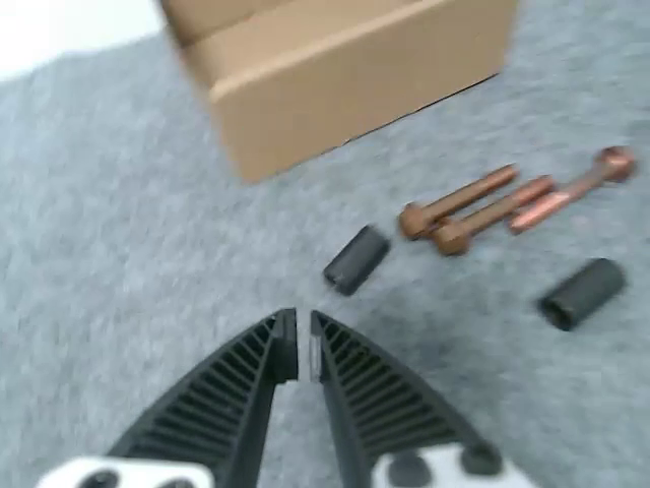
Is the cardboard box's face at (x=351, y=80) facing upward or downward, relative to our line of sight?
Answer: down
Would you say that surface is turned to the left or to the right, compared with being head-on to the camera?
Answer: right
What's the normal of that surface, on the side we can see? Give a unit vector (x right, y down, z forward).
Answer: x=0.42, y=0.71, z=-0.56
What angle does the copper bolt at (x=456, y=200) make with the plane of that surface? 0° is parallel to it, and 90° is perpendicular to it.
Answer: 7°
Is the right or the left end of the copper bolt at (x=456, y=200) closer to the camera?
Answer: left
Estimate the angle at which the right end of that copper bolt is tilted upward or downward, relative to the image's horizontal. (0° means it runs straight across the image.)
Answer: up by 27°
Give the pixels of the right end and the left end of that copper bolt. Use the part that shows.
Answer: (x=516, y=170) and (x=400, y=228)
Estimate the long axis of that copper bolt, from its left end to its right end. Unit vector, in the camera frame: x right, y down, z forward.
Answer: x=0.85, y=-0.41, z=0.32
